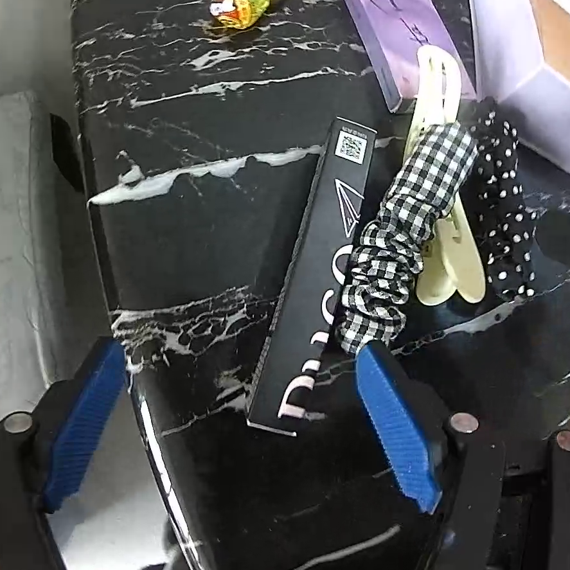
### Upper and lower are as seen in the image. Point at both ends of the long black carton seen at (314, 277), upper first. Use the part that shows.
(353, 120) and (265, 431)

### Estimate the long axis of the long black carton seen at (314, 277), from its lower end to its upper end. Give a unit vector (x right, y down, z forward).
(0.28, -0.95, 0.13)

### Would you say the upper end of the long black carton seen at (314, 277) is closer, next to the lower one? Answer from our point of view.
Nope

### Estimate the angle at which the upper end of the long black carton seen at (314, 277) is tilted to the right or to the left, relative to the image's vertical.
Right by 16°

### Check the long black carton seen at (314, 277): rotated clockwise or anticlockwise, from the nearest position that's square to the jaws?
Clockwise

